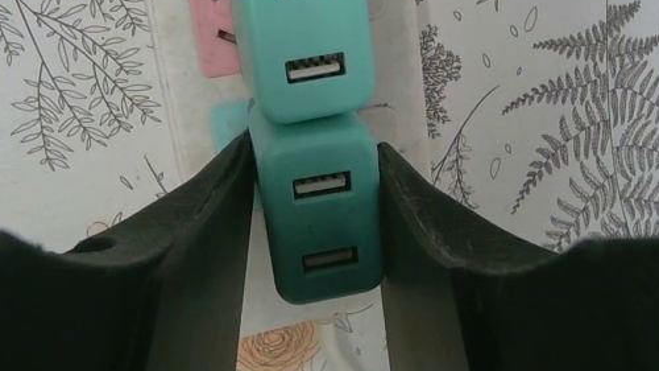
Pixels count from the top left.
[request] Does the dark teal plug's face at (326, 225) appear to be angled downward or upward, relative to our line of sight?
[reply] Downward
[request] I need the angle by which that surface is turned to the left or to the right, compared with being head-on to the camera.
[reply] 10° to the right
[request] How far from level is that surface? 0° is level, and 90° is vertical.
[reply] 3°
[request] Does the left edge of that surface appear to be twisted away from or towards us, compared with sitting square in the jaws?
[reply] Towards us
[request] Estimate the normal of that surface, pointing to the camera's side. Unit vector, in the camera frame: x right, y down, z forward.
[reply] (0.17, 0.37, -0.91)
